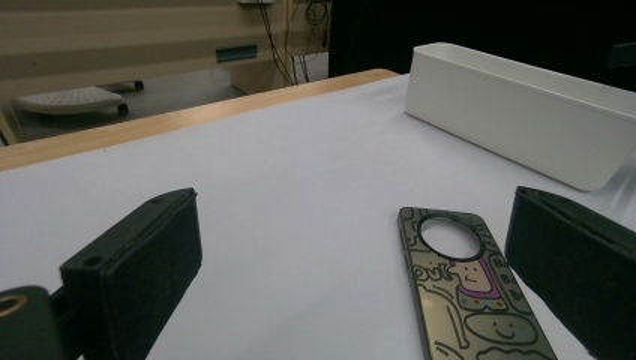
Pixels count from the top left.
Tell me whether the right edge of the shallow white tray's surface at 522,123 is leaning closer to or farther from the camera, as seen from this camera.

Closer to the camera

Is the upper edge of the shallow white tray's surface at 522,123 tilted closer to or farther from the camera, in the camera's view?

Closer to the camera

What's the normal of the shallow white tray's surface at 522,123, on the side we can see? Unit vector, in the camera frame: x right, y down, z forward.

x=-0.73, y=0.41, z=-0.55

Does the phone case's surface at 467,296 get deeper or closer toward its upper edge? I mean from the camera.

Deeper

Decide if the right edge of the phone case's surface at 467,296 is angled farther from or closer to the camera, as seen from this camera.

Farther from the camera

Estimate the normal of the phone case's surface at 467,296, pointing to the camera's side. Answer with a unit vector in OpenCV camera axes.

x=0.07, y=-0.82, z=-0.57

